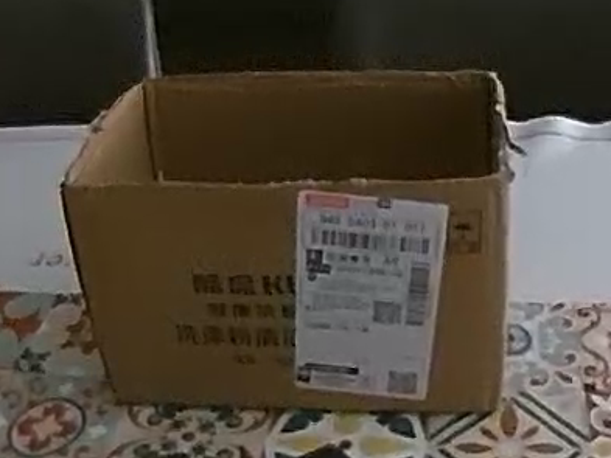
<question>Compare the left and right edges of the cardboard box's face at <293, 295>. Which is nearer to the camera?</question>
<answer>The right edge.</answer>
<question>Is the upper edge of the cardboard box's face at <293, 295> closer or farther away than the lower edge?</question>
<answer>Closer.</answer>
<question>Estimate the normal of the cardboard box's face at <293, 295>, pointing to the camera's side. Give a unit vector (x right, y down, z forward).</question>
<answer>[-0.15, 0.51, -0.85]</answer>
